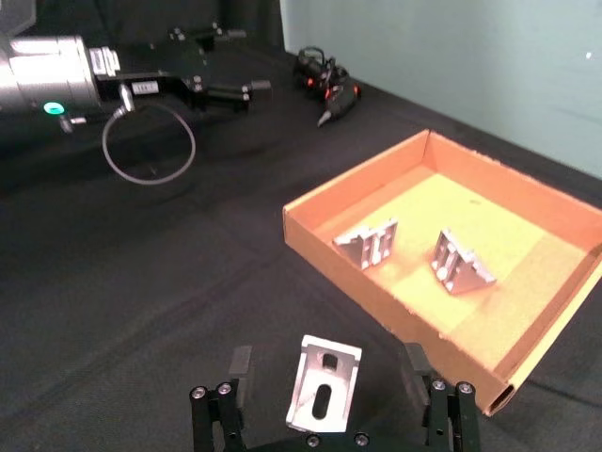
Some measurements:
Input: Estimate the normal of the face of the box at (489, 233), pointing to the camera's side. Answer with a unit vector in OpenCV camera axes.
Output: x=0.02, y=-0.74, z=-0.67
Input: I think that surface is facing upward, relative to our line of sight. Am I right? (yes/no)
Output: yes
